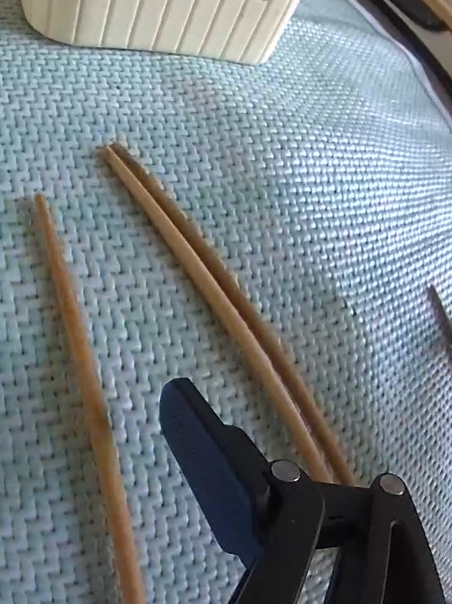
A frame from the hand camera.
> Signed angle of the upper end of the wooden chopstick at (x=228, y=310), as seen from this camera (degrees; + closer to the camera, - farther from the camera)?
-1
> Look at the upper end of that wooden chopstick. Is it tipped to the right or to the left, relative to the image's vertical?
left
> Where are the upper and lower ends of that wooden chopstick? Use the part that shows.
(x=106, y=146) and (x=325, y=485)
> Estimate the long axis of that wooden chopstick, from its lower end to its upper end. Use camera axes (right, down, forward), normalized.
[-0.58, -0.82, 0.04]
